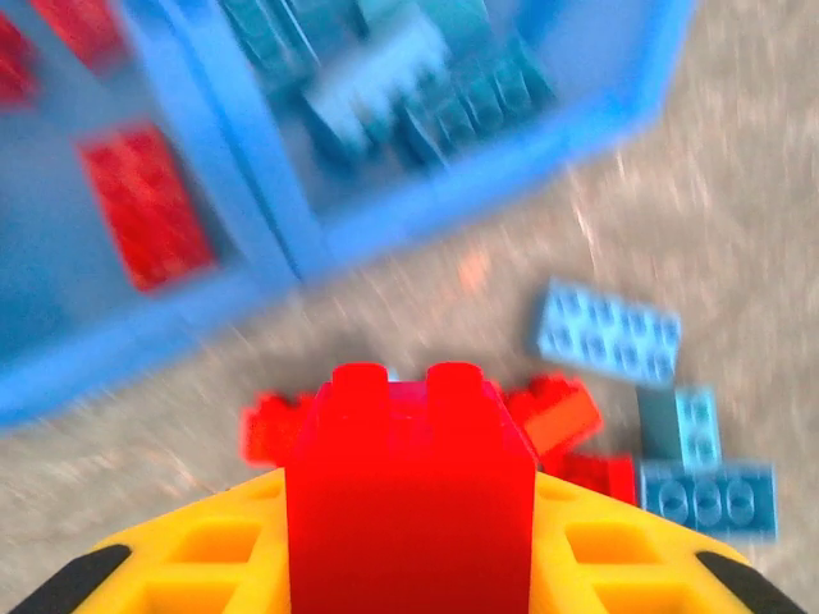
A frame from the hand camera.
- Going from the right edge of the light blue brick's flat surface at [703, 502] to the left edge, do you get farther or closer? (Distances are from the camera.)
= Closer
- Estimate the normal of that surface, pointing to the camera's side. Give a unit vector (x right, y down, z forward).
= (0.14, -0.10, -0.99)
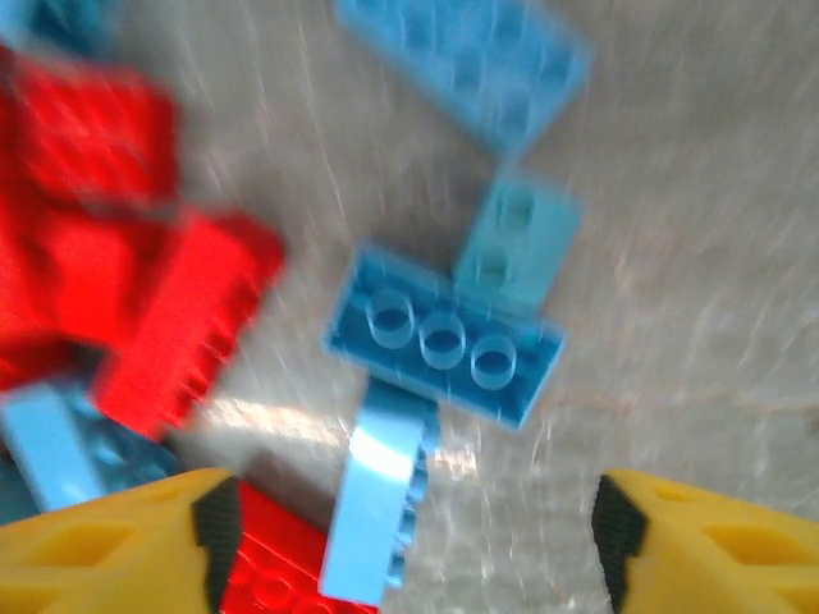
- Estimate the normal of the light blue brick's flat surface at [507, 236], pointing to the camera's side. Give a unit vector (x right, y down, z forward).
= (-0.05, 0.23, -0.97)
